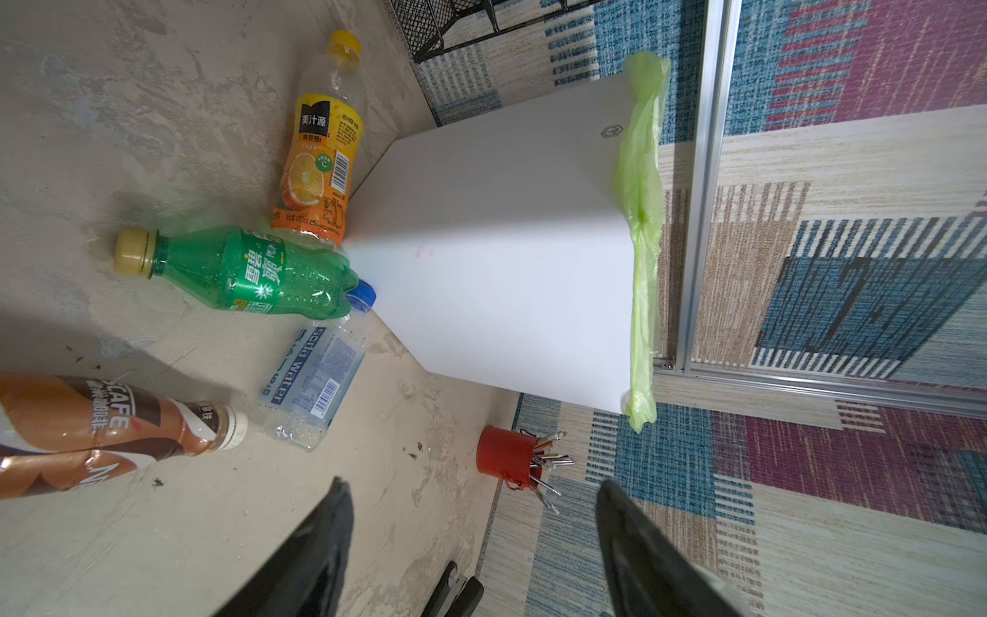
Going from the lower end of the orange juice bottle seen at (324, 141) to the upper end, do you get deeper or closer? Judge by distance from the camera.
deeper
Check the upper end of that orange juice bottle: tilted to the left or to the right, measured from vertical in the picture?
right
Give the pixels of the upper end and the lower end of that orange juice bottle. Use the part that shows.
(342, 29) and (307, 238)
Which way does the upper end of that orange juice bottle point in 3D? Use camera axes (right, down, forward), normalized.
x=0.05, y=-0.98, z=0.19
